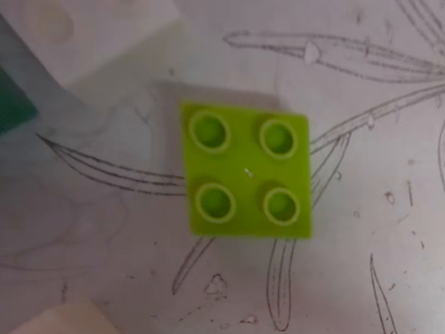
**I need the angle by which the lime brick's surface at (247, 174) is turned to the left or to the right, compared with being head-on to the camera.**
5 deg to the left.

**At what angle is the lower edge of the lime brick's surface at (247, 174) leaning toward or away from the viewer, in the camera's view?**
7 deg toward the viewer.

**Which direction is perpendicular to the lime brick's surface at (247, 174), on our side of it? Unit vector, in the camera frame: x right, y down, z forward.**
x=-0.14, y=-0.13, z=-0.98

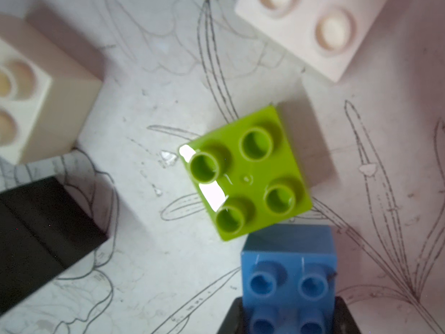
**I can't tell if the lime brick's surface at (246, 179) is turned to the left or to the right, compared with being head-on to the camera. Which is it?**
To the left.

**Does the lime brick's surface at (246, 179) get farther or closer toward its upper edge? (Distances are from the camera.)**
Closer.

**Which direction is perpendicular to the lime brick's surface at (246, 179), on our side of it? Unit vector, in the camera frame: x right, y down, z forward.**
x=-0.30, y=0.23, z=-0.92

